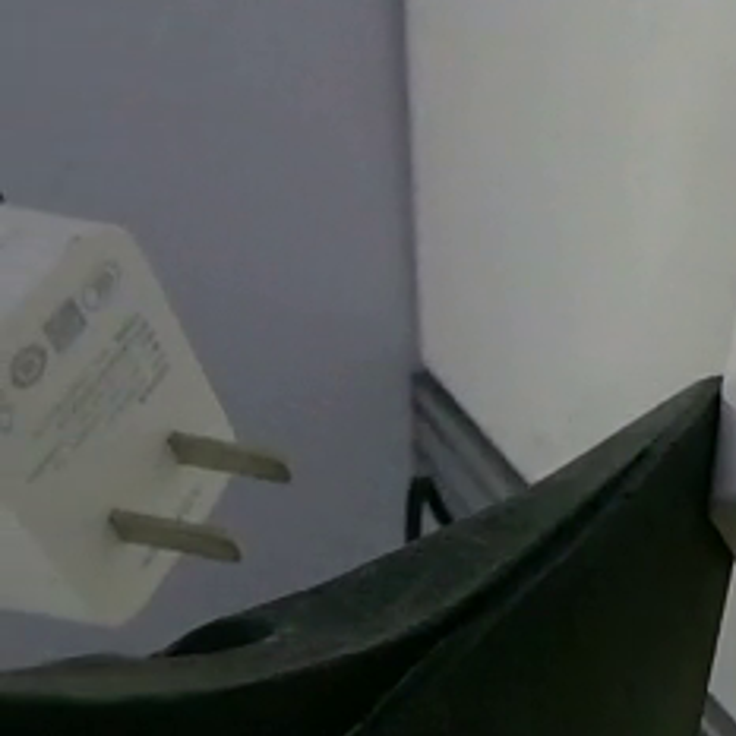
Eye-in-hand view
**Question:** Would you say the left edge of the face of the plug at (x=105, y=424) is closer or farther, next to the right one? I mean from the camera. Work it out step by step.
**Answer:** Normal (right, down, forward): x=0.87, y=0.15, z=-0.48
Result: Closer

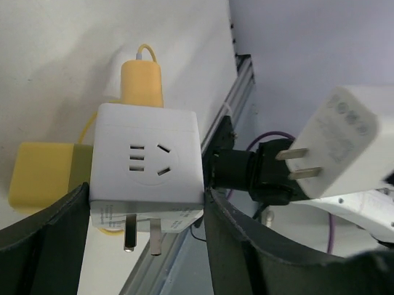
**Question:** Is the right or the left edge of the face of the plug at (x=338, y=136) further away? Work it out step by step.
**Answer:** Normal (right, down, forward): x=-0.92, y=0.06, z=-0.39
Result: Left

